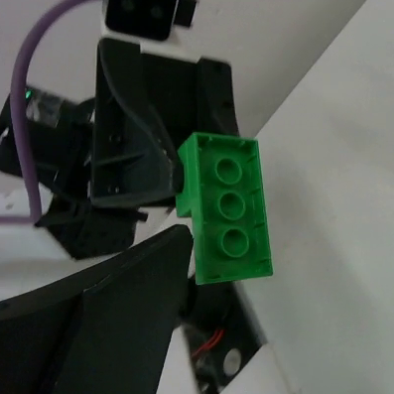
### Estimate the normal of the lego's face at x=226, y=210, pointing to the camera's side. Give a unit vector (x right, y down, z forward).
x=0.32, y=-0.29, z=-0.90

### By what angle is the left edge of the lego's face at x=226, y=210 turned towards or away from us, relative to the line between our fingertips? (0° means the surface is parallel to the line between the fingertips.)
34° towards

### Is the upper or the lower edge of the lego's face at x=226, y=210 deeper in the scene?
Upper

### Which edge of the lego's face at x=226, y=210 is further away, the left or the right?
Right

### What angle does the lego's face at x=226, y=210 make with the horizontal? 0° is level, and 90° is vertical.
74°

